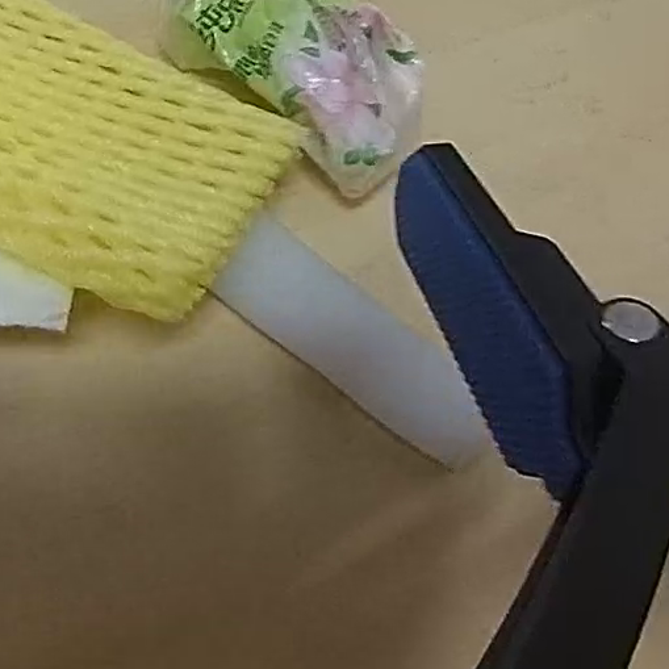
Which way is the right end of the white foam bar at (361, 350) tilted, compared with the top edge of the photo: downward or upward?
down
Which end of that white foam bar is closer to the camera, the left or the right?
left
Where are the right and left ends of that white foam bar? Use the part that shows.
(489, 450) and (233, 244)
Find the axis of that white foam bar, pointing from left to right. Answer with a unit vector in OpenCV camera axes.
(0.76, 0.64, 0.11)
